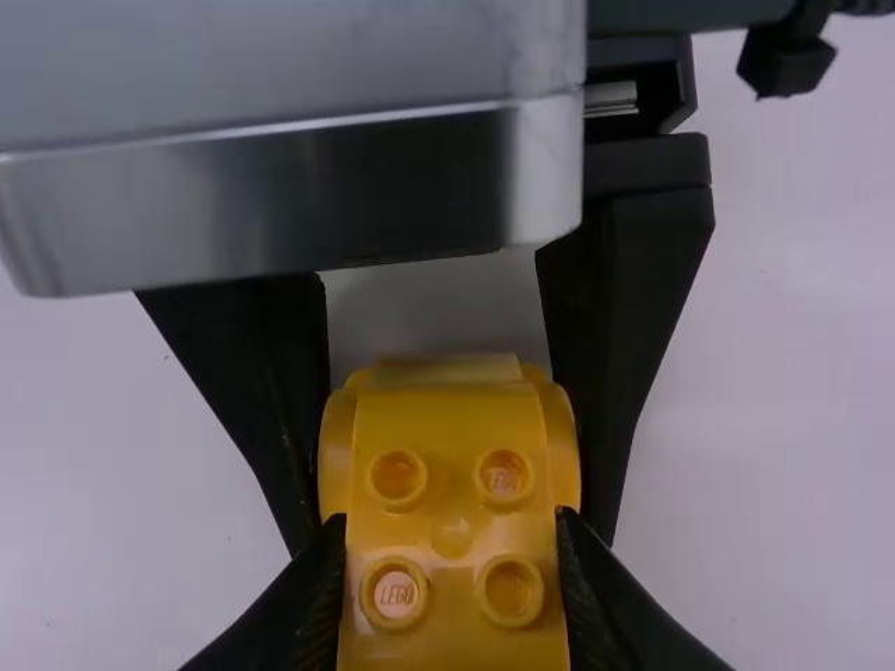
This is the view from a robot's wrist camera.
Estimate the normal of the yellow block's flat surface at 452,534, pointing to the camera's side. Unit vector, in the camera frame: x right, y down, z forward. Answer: (0.01, -0.46, -0.89)
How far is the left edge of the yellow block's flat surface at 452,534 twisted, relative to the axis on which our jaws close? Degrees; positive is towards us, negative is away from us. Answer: 1
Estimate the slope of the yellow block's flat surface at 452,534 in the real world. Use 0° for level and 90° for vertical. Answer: 3 degrees
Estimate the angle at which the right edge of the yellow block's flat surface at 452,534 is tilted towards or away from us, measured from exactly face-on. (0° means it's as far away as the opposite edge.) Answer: Away from us by 1 degree
